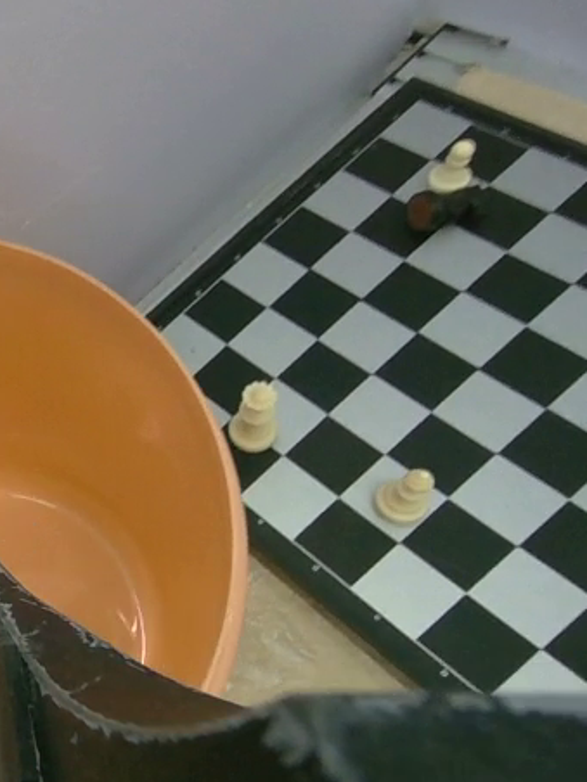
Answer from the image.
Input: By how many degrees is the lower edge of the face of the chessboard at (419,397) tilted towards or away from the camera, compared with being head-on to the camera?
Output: 26 deg towards
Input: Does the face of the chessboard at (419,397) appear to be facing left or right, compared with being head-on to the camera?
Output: right
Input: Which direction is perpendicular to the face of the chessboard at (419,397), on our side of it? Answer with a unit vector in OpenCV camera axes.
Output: x=0.13, y=-0.44, z=-0.89
